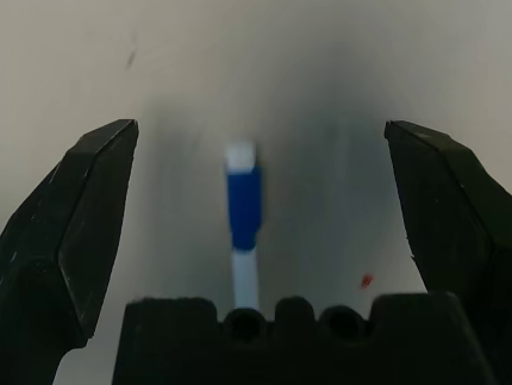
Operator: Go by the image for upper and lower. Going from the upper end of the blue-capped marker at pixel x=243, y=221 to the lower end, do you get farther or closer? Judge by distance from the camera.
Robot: farther
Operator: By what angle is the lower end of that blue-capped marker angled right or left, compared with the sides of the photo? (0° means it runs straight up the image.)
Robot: right by 1 degree
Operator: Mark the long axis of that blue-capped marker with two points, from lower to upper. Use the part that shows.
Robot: x=244, y=309 and x=242, y=141
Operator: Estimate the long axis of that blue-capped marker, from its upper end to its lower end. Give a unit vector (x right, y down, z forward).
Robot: x=-0.01, y=0.87, z=0.50
